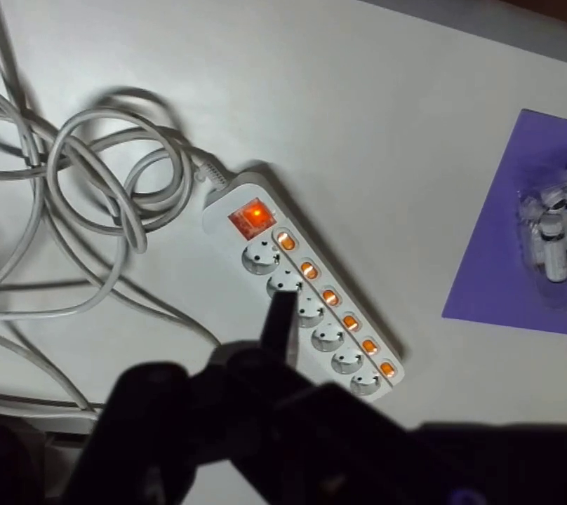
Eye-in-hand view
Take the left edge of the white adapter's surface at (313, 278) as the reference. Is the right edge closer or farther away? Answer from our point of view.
Farther away.
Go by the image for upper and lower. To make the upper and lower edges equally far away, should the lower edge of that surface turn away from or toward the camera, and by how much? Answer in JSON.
{"turn": "toward", "degrees": 28}
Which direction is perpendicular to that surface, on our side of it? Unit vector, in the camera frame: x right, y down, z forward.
x=0.09, y=0.42, z=-0.90
